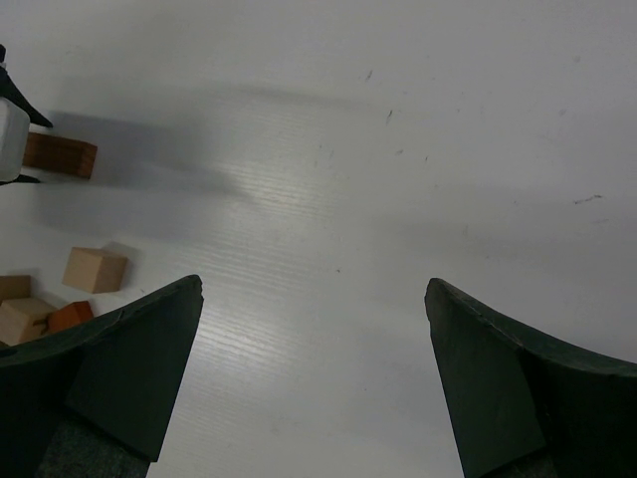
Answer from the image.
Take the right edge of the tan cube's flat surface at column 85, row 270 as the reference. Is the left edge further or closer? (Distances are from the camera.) further
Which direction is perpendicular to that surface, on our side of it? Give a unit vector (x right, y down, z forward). [-0.20, -0.08, -0.98]
